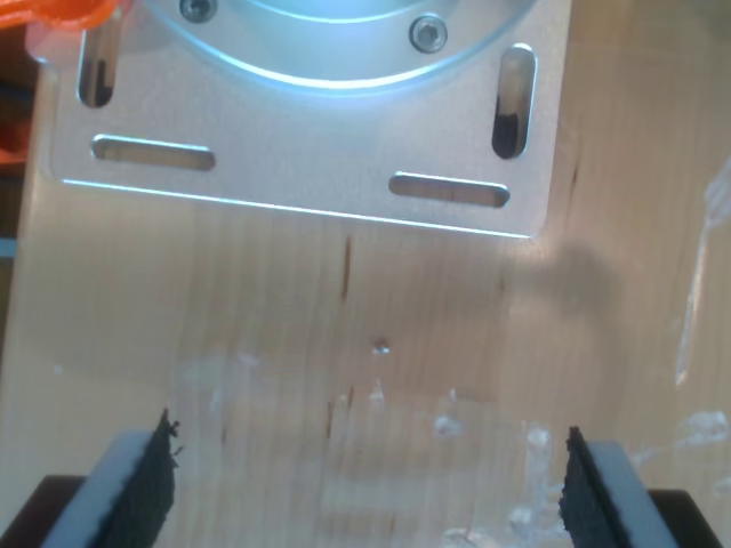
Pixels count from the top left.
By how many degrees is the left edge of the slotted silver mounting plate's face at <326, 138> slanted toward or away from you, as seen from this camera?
Away by 3°.

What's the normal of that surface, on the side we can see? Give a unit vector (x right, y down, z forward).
[0.00, 0.08, -1.00]

